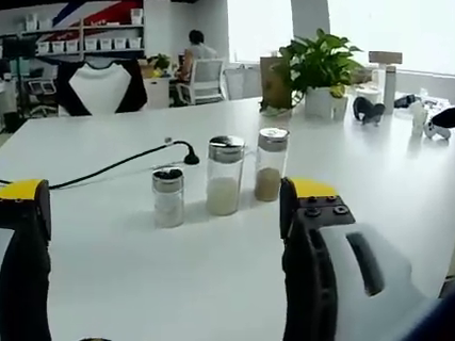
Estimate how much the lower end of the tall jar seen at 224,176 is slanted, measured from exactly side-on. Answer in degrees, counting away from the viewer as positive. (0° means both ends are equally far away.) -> 29
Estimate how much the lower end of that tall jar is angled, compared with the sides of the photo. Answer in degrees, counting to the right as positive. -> -4
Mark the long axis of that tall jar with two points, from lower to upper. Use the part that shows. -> 220,215 and 226,135
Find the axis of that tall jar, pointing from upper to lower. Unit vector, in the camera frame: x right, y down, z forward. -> (-0.05, 0.89, 0.45)
